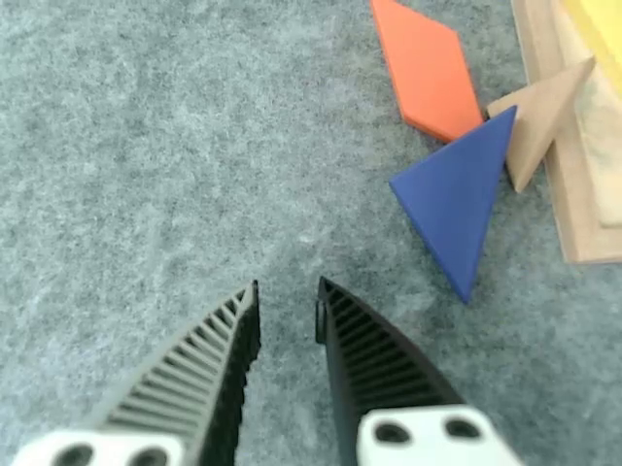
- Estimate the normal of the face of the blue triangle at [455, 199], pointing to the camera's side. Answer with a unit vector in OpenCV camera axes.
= (-0.18, -0.06, -0.98)
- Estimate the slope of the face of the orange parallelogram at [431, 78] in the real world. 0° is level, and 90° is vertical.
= 10 degrees
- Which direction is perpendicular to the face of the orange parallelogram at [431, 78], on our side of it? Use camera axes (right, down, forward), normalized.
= (-0.10, -0.05, -0.99)
